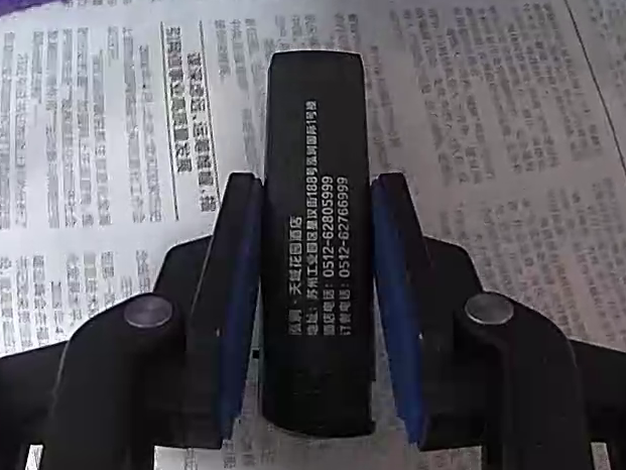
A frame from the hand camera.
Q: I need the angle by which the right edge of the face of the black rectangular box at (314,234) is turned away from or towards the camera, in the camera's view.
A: Away from the camera by 2 degrees.
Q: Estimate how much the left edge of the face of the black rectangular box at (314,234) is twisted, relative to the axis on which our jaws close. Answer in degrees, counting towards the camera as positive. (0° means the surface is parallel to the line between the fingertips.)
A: 1
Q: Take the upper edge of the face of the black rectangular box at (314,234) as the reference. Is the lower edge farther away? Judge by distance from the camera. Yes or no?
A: No.
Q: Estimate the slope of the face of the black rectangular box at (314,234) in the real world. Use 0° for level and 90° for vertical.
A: 9 degrees.
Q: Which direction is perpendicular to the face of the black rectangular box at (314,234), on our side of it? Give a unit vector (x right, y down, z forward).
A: (0.03, -0.17, -0.99)
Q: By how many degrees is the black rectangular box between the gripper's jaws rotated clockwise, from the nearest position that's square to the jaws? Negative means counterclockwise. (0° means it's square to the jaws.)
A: -1
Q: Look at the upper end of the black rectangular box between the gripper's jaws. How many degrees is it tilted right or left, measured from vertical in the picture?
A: Left by 1 degree.
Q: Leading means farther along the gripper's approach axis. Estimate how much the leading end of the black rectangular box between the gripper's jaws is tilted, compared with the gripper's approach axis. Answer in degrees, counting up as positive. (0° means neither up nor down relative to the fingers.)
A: 46
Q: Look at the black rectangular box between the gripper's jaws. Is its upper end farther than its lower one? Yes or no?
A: Yes.
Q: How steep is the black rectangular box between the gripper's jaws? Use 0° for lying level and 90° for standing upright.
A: 1 degree.
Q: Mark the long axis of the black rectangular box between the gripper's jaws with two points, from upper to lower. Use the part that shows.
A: (314,49) and (318,439)
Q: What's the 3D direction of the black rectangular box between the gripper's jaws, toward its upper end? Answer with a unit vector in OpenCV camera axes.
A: (-0.01, -0.99, 0.17)
